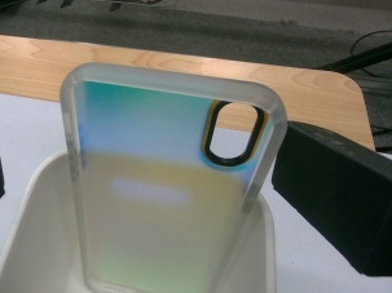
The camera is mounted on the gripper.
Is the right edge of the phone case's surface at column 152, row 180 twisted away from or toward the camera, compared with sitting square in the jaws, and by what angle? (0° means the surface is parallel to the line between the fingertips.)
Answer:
11 degrees toward.
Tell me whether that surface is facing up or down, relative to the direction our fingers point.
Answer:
Down.
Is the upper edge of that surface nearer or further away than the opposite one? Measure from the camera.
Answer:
Nearer.
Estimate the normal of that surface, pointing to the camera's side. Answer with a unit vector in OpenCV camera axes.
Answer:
x=0.03, y=0.60, z=-0.80
